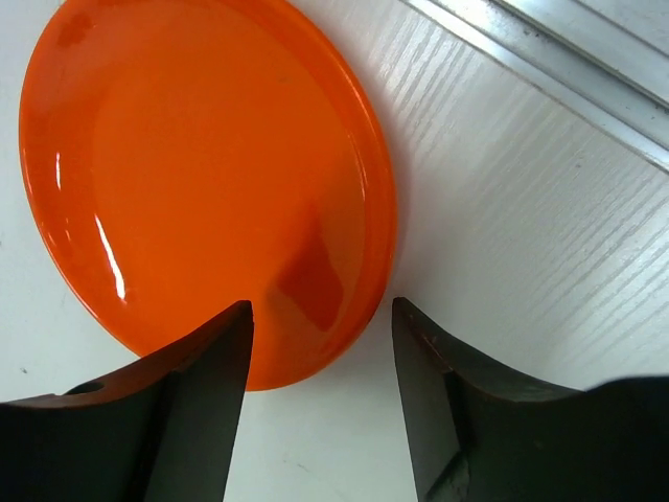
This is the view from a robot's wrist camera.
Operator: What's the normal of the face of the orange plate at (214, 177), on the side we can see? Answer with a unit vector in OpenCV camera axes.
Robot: (-0.30, 0.33, -0.90)
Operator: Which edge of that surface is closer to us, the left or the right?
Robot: right
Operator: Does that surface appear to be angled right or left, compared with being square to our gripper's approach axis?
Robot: left
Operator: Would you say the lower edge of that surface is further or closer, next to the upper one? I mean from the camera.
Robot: further
